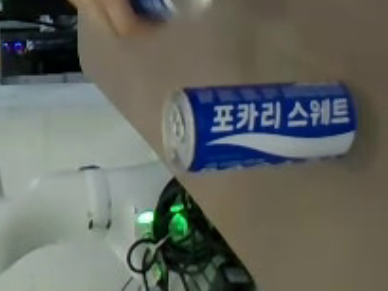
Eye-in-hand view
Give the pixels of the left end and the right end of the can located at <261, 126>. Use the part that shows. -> <164, 135> and <356, 116>
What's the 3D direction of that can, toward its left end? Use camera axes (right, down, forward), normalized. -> x=-0.92, y=0.08, z=-0.38
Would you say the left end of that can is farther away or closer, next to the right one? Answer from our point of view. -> closer
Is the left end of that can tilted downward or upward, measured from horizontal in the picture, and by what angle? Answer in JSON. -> {"direction": "down", "degrees": 6}
